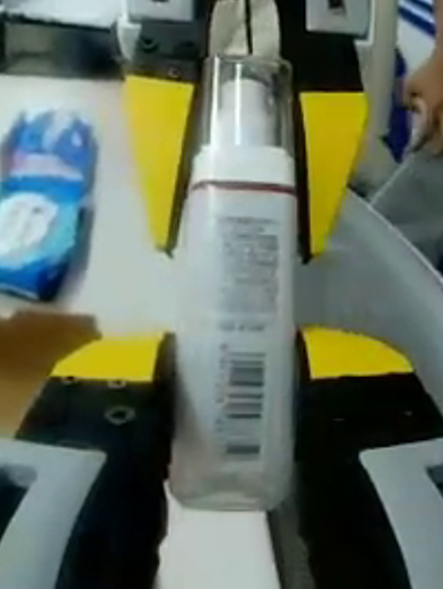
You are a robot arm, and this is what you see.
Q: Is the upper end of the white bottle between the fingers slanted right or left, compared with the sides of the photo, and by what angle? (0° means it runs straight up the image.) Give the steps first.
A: Ends: upper (x=246, y=59); lower (x=229, y=509)
Result: right by 2 degrees
